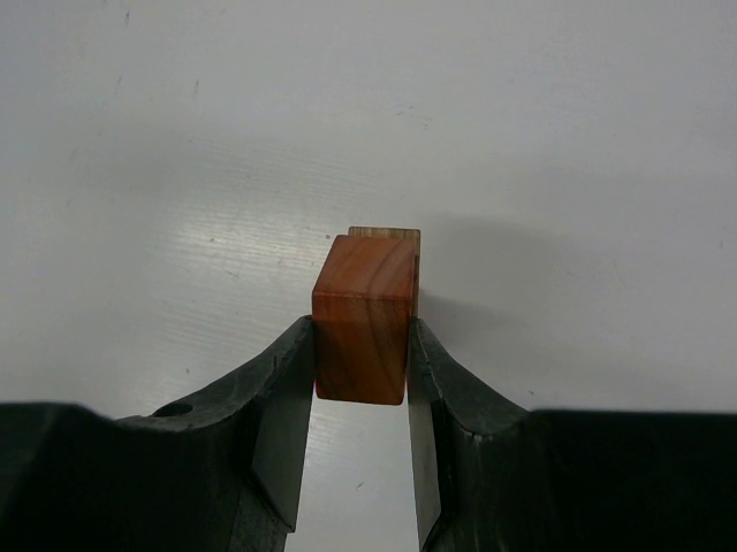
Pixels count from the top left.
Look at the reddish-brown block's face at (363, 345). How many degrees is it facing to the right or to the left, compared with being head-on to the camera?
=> to the left by 7°
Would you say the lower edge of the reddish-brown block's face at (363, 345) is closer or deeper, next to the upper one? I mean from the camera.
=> deeper
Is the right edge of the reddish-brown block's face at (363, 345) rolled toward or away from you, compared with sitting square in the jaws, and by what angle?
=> toward me by 3°
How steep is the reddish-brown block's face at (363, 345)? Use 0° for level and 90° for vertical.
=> 31°
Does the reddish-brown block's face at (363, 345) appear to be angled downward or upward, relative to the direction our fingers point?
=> upward
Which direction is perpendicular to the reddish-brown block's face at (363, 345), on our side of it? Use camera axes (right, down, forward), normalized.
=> x=-0.09, y=0.41, z=-0.91
